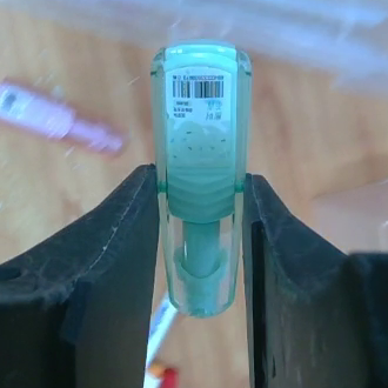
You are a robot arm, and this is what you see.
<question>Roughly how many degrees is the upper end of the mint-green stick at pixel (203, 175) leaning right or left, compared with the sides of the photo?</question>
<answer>0°</answer>
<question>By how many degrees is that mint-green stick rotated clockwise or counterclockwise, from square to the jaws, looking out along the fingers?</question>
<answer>clockwise by 1°</answer>
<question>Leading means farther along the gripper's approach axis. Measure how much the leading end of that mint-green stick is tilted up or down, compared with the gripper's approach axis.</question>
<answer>up by 59°</answer>
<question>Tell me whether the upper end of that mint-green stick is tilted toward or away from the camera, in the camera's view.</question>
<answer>toward</answer>
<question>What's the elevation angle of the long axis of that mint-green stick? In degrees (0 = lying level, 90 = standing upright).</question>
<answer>17°</answer>
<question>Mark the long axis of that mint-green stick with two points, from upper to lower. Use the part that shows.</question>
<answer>(202, 40) and (204, 317)</answer>
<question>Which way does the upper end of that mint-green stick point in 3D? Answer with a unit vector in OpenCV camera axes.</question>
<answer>x=-0.02, y=-0.89, z=-0.46</answer>
